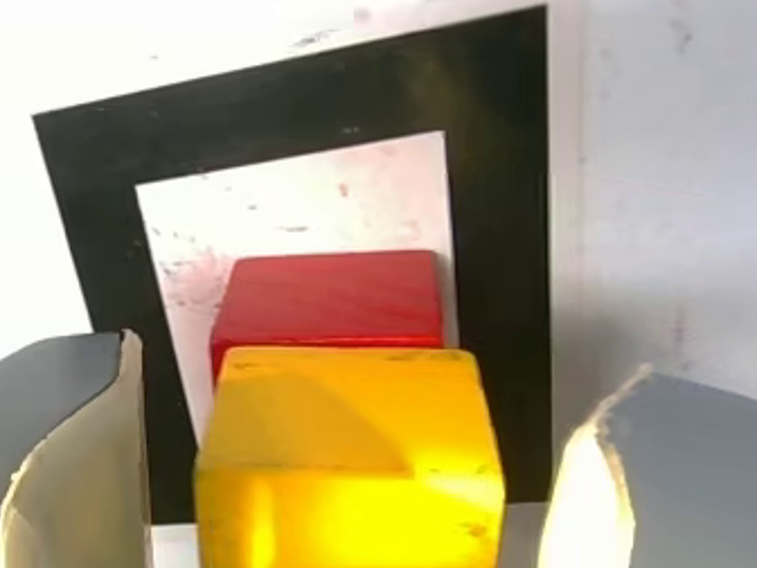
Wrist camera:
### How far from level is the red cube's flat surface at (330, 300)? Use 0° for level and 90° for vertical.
89°

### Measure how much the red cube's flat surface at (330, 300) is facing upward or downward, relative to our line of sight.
67° up

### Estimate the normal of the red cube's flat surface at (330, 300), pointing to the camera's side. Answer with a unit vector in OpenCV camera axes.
[-0.02, -0.93, -0.37]

